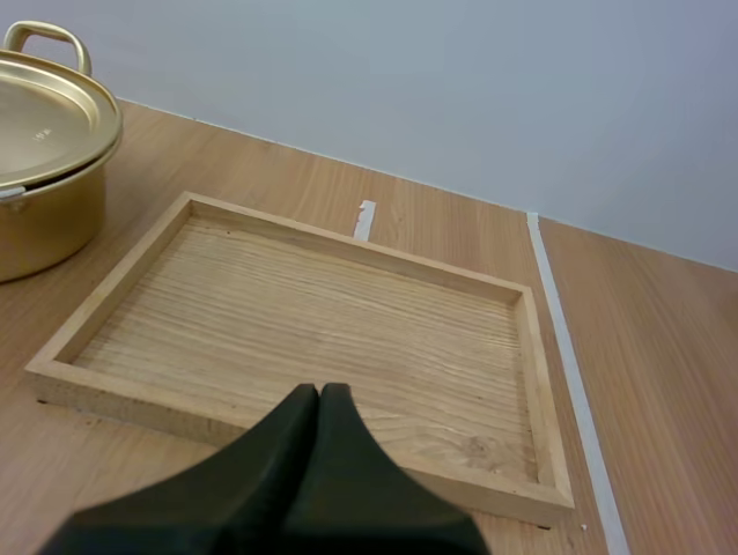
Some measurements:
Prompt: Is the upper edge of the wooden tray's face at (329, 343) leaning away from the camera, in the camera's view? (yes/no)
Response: Yes

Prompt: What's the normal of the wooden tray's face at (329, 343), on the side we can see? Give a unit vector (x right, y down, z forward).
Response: x=0.23, y=-0.71, z=-0.67

